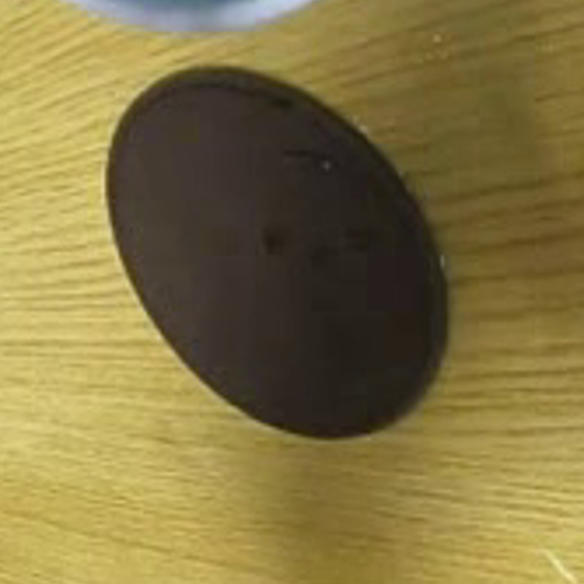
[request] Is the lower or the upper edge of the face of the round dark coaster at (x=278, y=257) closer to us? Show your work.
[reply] Normal (right, down, forward): (-0.56, 0.41, -0.72)
Result: Upper.
